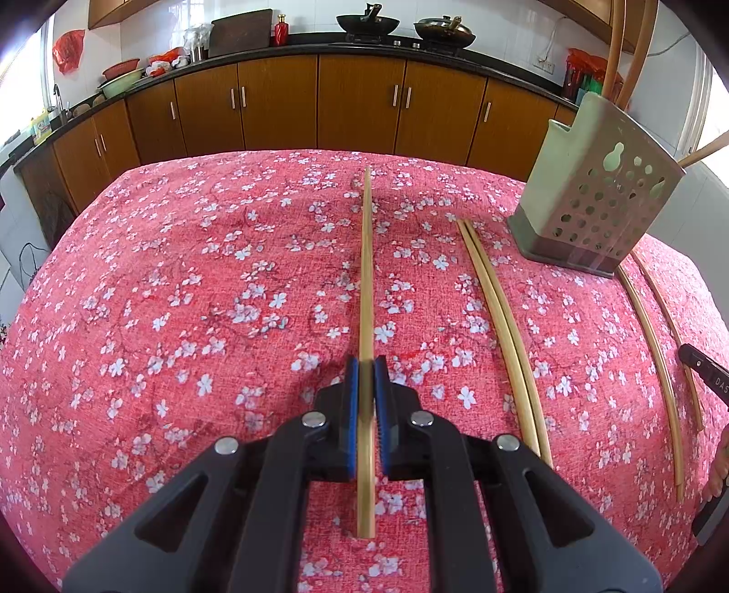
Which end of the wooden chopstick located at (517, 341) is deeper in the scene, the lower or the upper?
upper
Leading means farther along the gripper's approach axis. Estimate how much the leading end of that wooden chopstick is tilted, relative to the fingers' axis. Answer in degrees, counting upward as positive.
36
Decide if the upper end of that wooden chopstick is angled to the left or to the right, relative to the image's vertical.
left
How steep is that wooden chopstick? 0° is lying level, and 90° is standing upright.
0°
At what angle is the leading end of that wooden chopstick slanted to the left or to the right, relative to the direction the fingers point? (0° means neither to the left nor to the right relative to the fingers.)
2° left
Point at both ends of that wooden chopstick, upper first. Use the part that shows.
(466, 220) and (548, 468)
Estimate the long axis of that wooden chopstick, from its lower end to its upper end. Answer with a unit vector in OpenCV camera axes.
x=-0.04, y=-0.78, z=0.62
